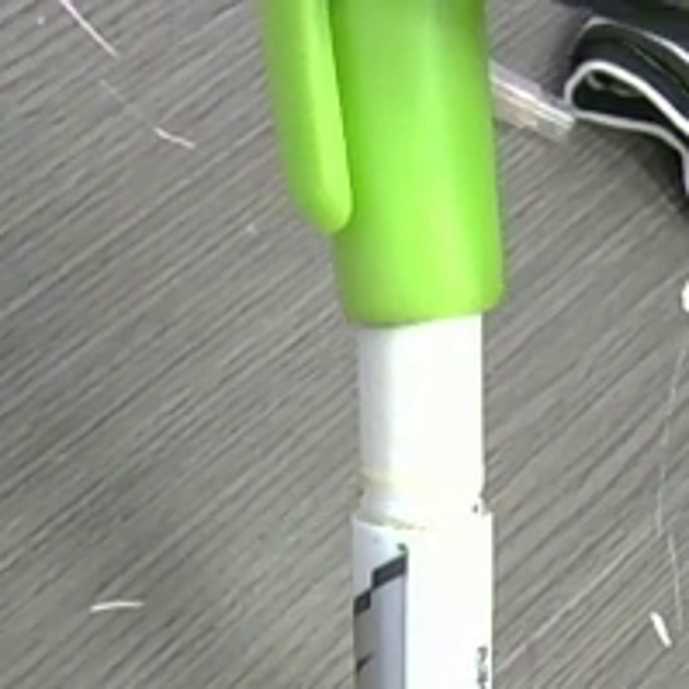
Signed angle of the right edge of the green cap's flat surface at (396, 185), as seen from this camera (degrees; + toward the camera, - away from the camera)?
0
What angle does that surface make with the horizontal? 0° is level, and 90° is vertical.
37 deg
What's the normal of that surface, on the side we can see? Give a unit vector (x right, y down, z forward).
[-0.03, 0.12, -0.99]
